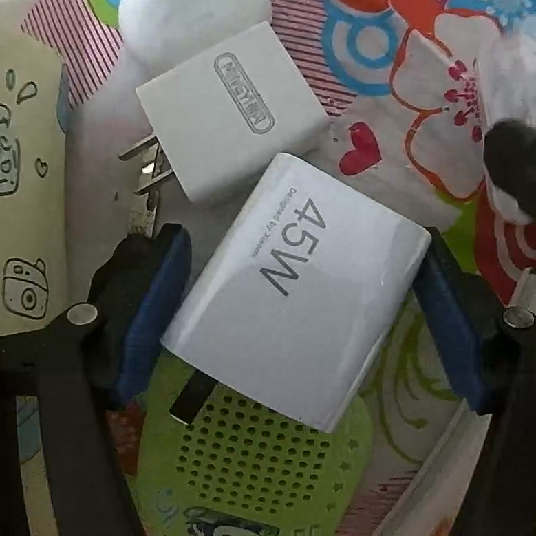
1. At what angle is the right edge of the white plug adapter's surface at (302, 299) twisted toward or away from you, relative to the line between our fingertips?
5° away.
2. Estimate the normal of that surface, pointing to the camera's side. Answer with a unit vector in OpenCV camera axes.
(0.04, -0.13, -0.99)
